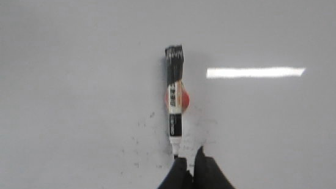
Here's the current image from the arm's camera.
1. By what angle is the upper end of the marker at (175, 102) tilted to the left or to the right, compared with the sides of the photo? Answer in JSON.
{"direction": "left", "degrees": 1}
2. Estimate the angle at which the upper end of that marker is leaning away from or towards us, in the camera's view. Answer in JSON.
{"direction": "towards", "degrees": 3}
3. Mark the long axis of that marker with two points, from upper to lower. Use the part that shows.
(174, 45) and (175, 158)
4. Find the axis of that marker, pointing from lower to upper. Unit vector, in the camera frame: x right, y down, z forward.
[-0.01, -1.00, -0.03]
